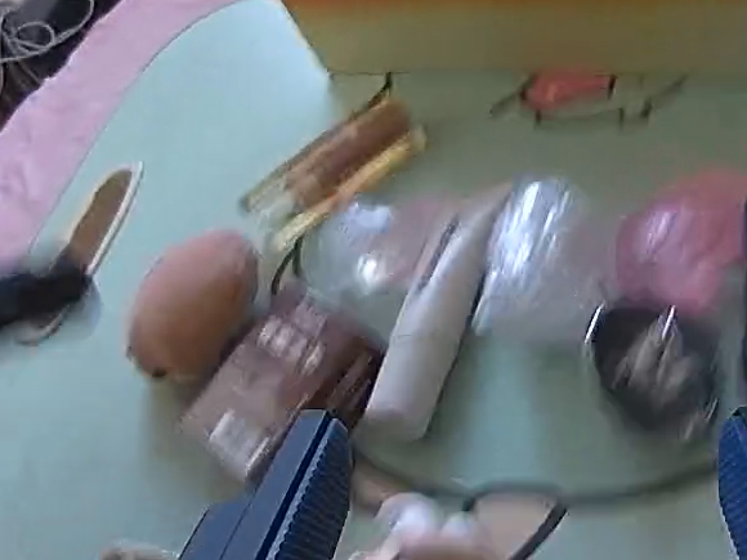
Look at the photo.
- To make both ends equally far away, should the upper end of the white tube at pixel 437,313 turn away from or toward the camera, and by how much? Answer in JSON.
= {"turn": "toward", "degrees": 30}
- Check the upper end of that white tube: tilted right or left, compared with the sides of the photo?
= Right
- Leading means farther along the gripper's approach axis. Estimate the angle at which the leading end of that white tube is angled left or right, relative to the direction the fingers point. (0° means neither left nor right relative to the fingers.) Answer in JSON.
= {"direction": "right", "degrees": 18}
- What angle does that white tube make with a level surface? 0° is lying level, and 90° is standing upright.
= 2°
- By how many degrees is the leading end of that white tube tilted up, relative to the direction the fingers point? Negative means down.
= 36
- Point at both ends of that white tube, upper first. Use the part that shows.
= 486,189 and 389,437
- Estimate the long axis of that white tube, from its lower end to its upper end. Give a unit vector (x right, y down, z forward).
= (0.36, -0.79, 0.50)
